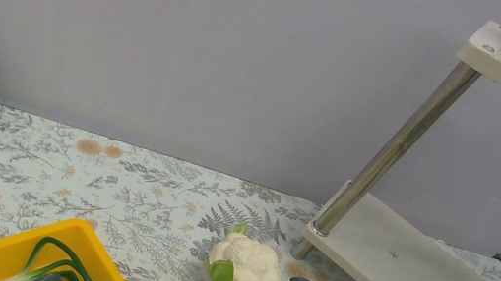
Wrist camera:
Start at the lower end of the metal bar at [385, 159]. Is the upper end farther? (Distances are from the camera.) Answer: no
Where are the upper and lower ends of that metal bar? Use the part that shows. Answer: [471, 67] and [317, 232]
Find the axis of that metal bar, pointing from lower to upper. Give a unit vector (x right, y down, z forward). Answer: [0.41, -0.75, -0.51]
